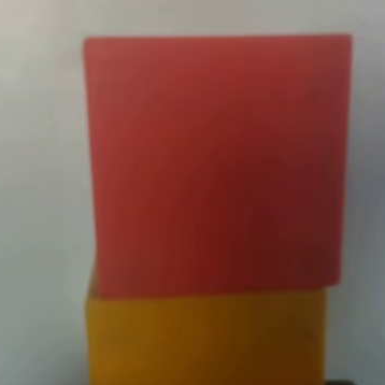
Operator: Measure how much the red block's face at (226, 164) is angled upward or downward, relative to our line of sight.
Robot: 5° down
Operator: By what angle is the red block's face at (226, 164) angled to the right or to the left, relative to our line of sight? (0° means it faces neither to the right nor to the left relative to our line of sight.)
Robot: 11° right
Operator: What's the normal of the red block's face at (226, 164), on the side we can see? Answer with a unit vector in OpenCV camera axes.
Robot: [0.14, 0.13, -0.98]
